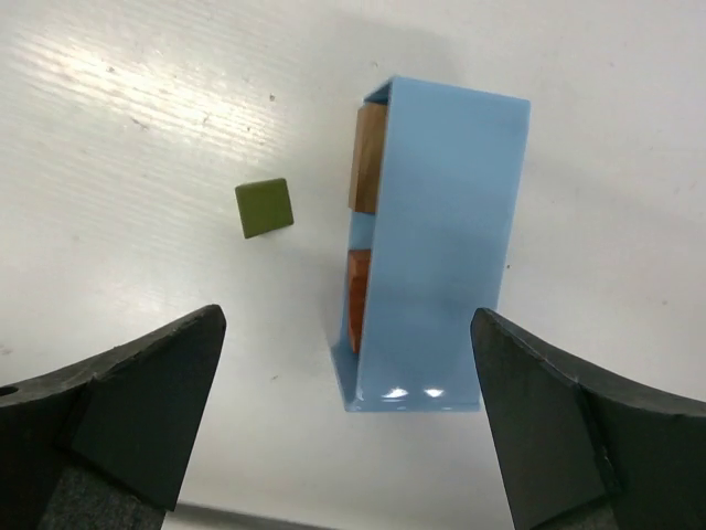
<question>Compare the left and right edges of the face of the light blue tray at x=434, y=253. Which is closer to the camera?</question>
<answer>The left edge.</answer>
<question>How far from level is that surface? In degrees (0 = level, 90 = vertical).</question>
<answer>1°.</answer>
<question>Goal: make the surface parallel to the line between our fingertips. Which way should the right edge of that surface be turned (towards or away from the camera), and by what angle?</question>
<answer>Turn it towards the camera by 10°.</answer>
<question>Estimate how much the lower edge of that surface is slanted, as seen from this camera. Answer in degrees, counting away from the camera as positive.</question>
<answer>12</answer>
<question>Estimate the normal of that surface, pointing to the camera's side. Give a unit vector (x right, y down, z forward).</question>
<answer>x=0.15, y=0.22, z=-0.96</answer>
